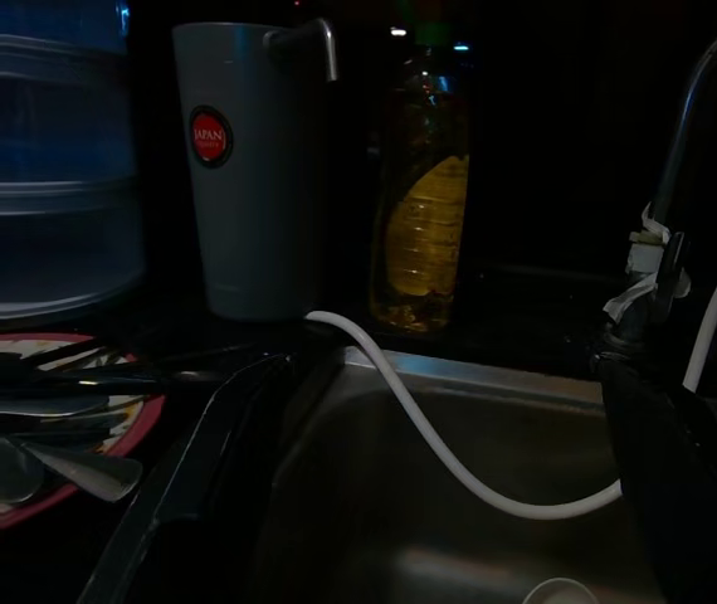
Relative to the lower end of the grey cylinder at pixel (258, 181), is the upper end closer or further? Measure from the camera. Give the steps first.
Ends: upper (243, 23); lower (272, 320)
Axis, lower to upper (right, down, forward): [-0.03, -0.92, -0.38]
Result: Closer.
